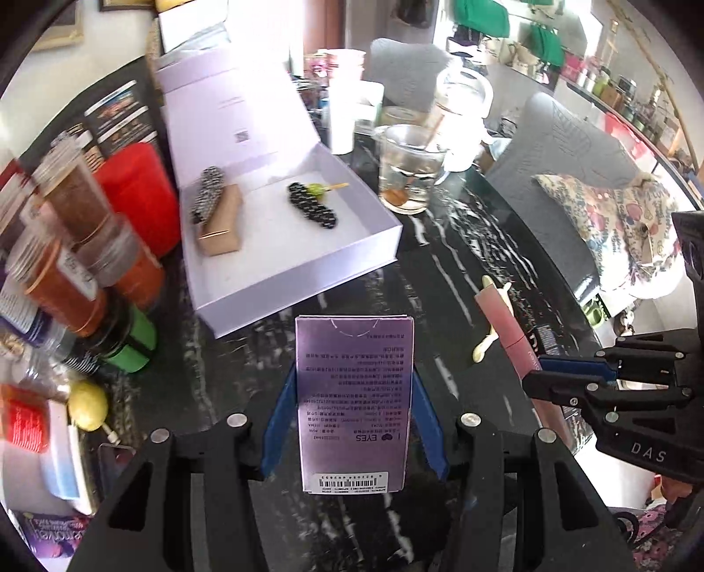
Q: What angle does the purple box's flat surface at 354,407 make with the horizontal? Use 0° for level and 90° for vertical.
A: 27°
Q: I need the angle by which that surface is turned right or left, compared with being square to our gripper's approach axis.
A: right by 1°
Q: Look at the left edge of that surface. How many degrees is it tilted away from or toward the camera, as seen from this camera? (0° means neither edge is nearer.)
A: toward by 2°
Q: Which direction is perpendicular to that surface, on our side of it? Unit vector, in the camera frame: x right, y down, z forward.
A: x=0.03, y=-0.10, z=-0.99
